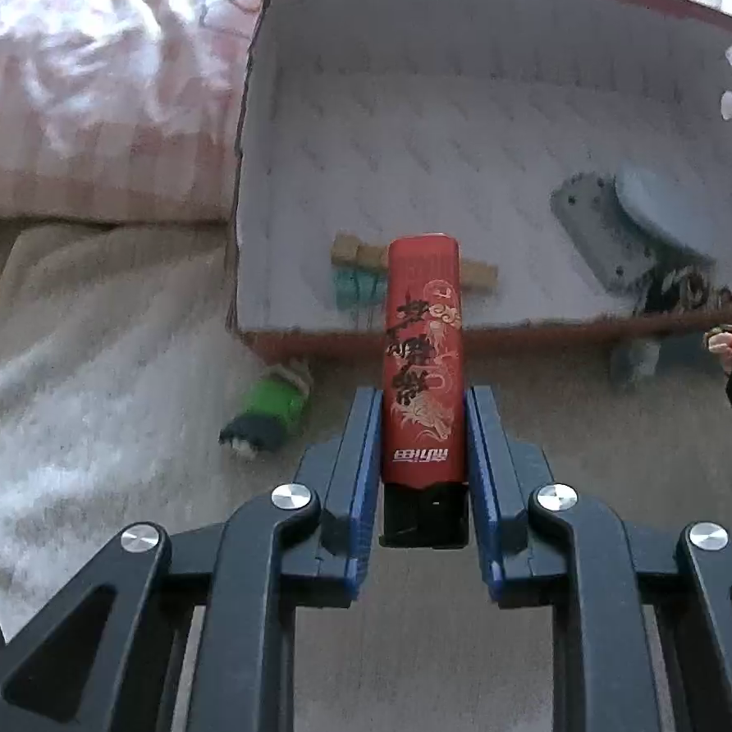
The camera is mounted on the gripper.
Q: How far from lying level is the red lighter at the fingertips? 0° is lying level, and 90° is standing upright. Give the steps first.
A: Ends: upper 424,235; lower 424,548
Axis, lower to upper (right, down, forward): (0.05, -0.94, 0.33)
Up: (0.02, -0.53, -0.85)
Result: 13°
